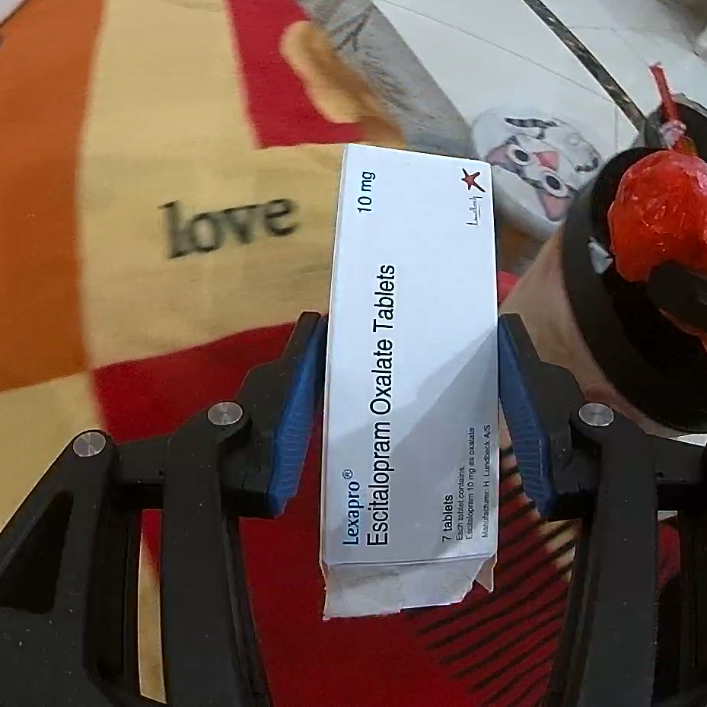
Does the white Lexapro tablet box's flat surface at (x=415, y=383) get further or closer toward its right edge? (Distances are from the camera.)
further

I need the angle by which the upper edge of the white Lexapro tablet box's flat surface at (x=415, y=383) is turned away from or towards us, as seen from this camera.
2° away from us

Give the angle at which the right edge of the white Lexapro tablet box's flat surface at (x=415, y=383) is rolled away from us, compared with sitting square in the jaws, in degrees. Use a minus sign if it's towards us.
12

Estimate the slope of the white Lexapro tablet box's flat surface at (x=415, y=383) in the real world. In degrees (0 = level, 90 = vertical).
11°

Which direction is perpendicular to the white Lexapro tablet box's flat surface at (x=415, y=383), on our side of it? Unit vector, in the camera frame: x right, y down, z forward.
x=0.10, y=-0.10, z=-0.99

